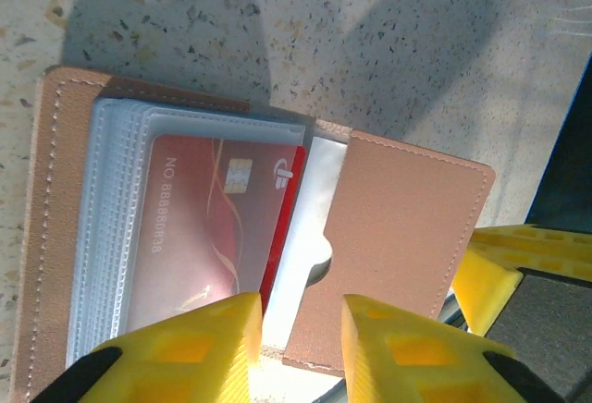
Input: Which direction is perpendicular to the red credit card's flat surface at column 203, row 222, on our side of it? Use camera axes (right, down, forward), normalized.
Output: x=0.68, y=0.39, z=-0.62
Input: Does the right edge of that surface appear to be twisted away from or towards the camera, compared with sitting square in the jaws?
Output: Away
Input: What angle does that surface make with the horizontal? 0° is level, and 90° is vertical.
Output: 1°
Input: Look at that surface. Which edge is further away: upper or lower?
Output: Lower
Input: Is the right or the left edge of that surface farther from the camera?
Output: Right
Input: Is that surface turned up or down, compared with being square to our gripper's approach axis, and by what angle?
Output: 2° down
